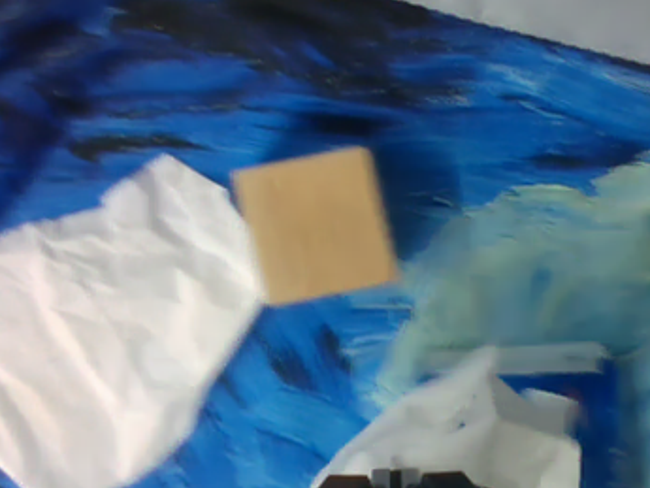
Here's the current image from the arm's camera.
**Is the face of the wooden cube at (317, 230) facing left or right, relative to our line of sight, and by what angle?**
Left by 7 degrees.

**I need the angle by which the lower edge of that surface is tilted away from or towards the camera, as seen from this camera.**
Away by 4 degrees.

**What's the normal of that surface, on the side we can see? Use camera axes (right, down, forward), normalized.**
[-0.11, 0.09, -0.99]

